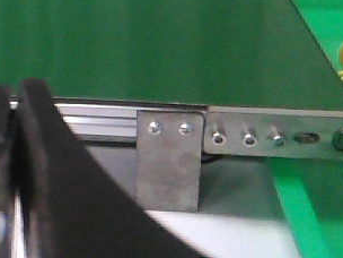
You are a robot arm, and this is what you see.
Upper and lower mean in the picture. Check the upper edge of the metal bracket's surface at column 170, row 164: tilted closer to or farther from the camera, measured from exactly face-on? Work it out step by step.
Normal (right, down, forward): (0.08, 0.67, -0.74)
Result: closer
